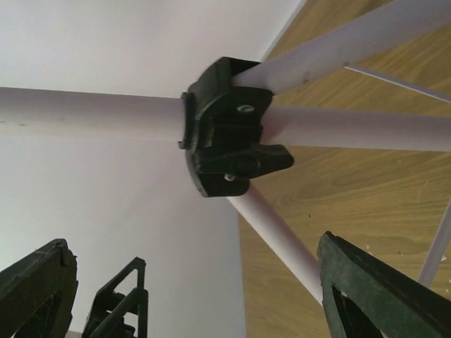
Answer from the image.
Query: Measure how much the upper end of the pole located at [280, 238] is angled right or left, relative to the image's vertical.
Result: 40° left.
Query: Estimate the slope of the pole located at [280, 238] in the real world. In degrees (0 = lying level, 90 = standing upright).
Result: 41°.
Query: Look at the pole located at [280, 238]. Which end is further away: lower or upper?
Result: Lower.
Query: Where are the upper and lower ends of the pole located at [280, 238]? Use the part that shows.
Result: [239, 188] and [328, 296]
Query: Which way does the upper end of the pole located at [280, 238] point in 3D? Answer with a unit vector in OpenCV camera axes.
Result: x=-0.63, y=-0.76, z=-0.16
